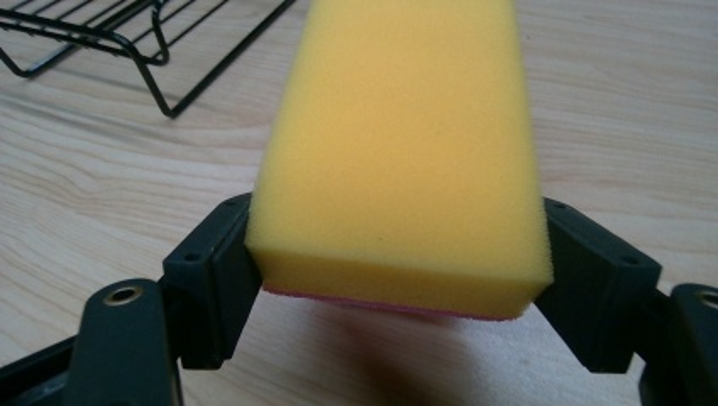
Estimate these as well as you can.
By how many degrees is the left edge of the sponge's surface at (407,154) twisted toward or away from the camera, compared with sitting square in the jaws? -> 1° toward
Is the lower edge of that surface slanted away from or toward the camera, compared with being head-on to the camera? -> Toward
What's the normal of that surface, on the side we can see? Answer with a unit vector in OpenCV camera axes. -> (0.03, -0.44, -0.90)
